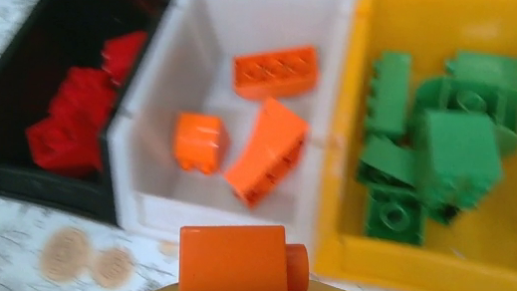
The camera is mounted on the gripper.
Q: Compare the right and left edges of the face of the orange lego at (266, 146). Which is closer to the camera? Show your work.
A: Normal (right, down, forward): (-0.16, -0.47, -0.87)
Result: The right edge.
